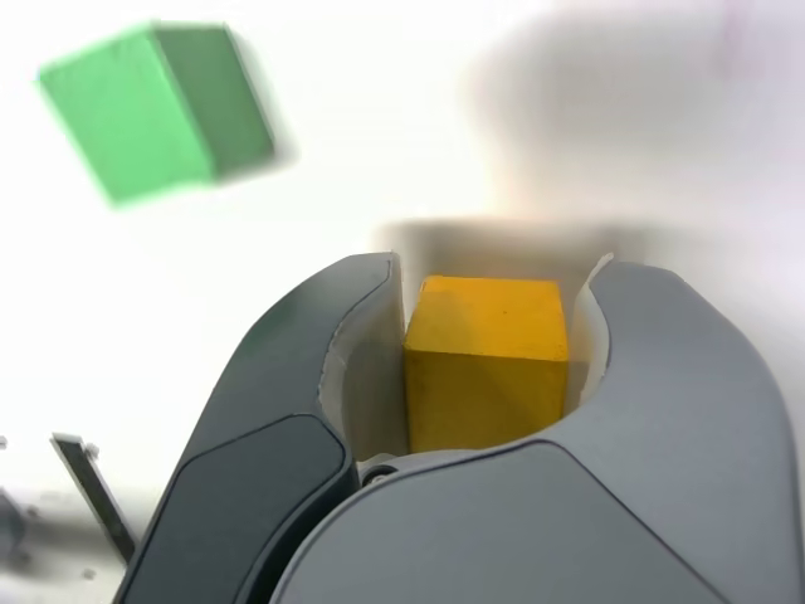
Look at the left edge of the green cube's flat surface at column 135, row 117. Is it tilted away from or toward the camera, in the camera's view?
Away.

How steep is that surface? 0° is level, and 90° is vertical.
1 deg.

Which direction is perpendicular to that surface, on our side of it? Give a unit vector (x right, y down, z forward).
x=-0.17, y=0.48, z=-0.86

